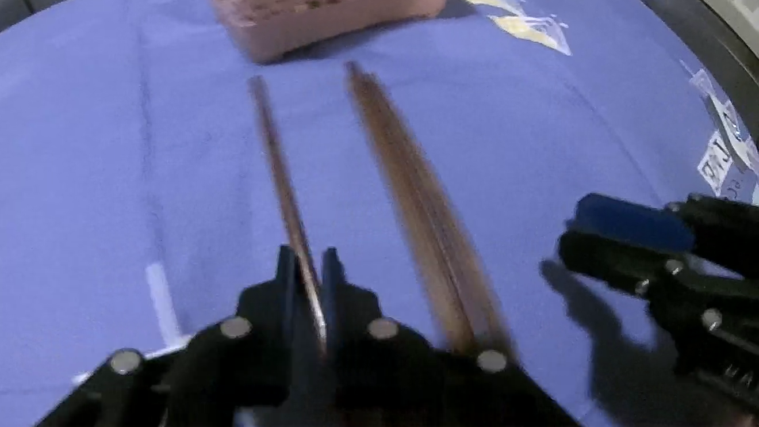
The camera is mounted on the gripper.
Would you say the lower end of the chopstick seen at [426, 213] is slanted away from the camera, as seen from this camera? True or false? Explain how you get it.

Ends: lower [487, 368]; upper [351, 62]
Axis, upper to lower (right, down, forward): (0.34, 0.86, -0.38)
Result: False.

